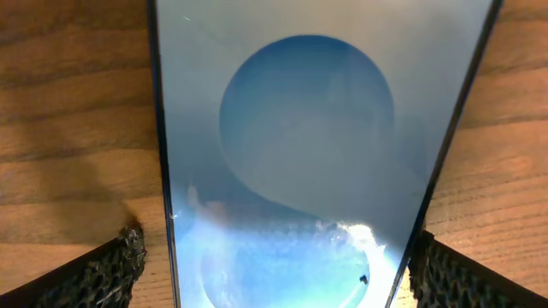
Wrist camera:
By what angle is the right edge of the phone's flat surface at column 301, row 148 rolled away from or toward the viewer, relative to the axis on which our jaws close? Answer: Away by 1 deg
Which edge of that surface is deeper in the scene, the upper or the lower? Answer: Lower
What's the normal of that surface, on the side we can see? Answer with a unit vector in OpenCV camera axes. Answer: [0.02, 0.38, -0.93]
